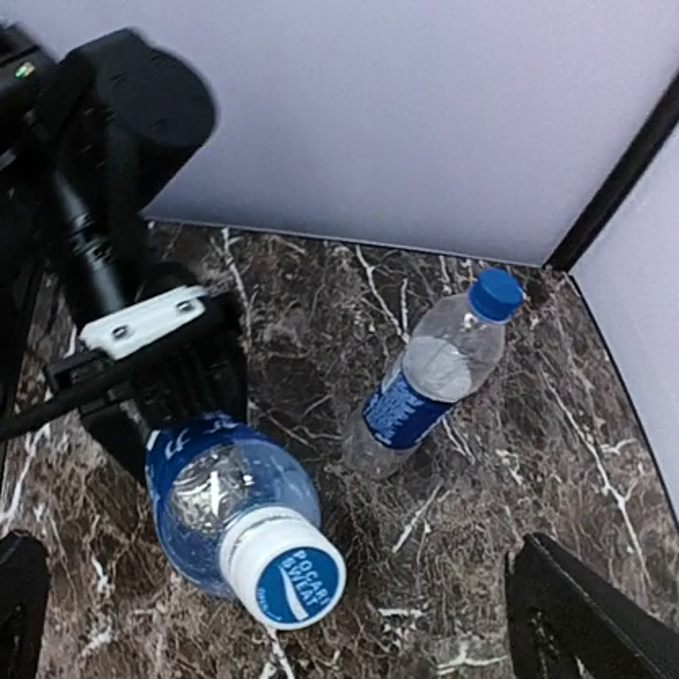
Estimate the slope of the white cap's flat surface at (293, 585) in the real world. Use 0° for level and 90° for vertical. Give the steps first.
Normal (right, down, forward): x=0.47, y=0.06, z=-0.88
Up: x=0.33, y=-0.57, z=-0.75
Result: 39°
